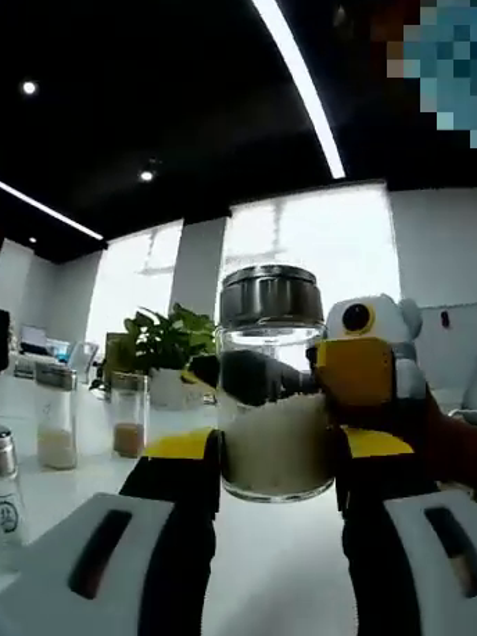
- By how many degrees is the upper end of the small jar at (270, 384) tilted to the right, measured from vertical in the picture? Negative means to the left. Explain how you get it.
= Ends: upper (265, 265); lower (276, 501)
Result: -3
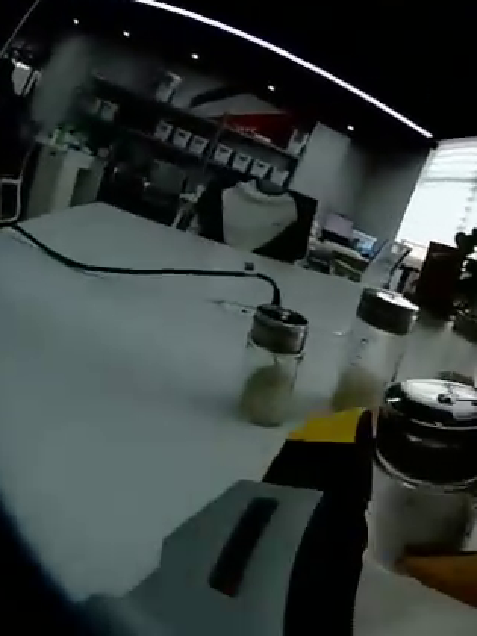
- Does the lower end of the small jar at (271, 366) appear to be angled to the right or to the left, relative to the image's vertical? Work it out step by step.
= Ends: lower (261, 424); upper (285, 308)
Result: left
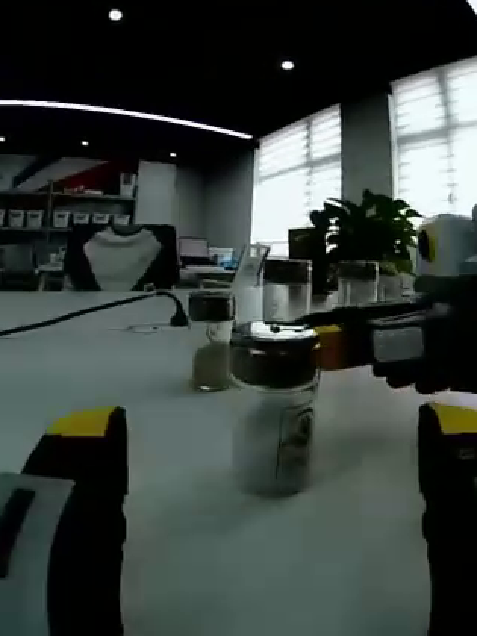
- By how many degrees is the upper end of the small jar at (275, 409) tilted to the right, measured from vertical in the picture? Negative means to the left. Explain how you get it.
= Ends: upper (272, 321); lower (277, 495)
Result: -2
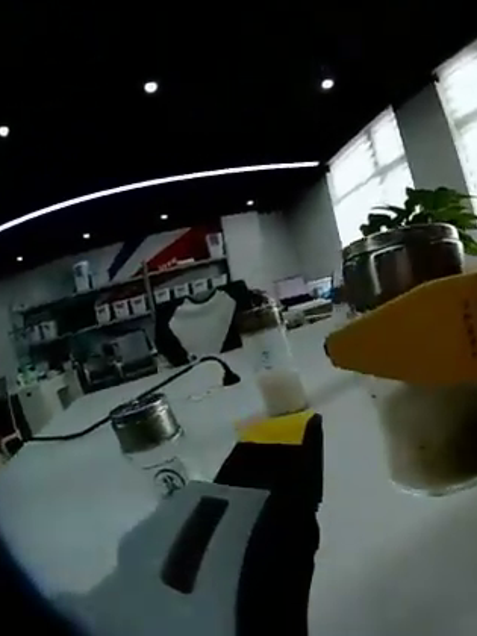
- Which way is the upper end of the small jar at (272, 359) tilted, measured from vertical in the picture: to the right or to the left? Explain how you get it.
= Ends: upper (258, 303); lower (289, 413)
Result: left
